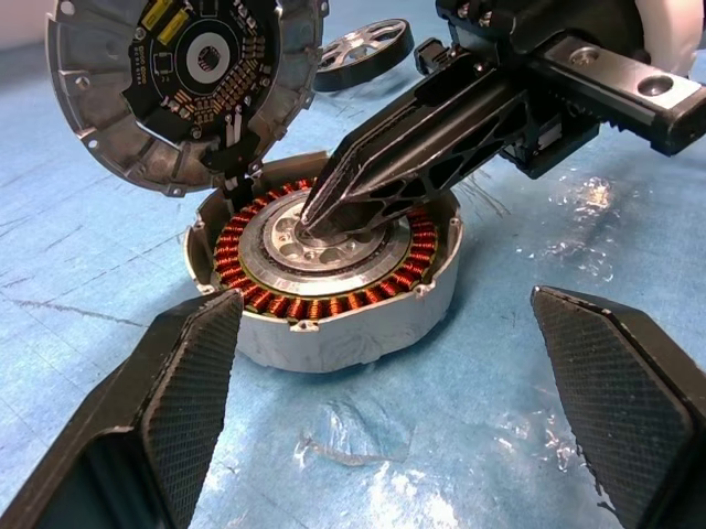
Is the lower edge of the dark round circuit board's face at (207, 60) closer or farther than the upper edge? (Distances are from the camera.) Farther
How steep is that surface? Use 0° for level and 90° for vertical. 78 deg
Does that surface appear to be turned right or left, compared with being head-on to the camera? Right
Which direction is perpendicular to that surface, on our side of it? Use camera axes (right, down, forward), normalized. (0.71, 0.57, -0.41)
